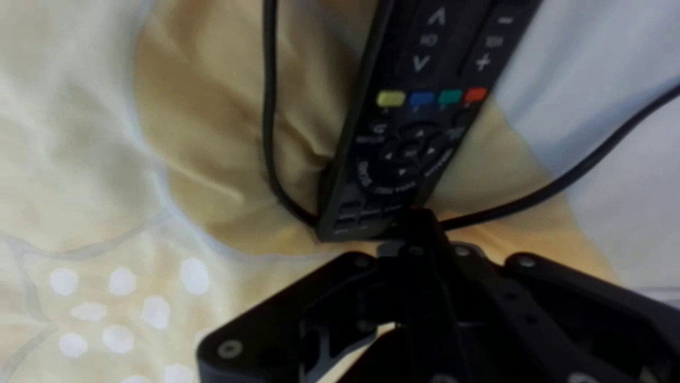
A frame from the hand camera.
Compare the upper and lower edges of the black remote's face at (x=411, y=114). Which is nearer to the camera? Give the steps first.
Normal (right, down, forward): [0.25, 0.69, -0.68]
Result: the upper edge
